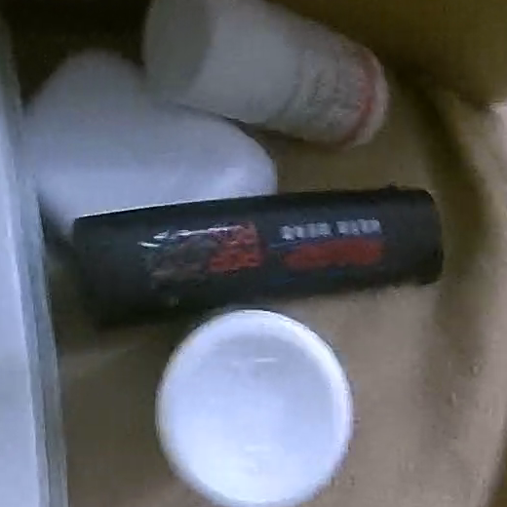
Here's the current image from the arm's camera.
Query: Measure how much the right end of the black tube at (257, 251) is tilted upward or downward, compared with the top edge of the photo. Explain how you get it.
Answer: Ends: right (444, 234); left (66, 280)
Result: Upward by 7 degrees
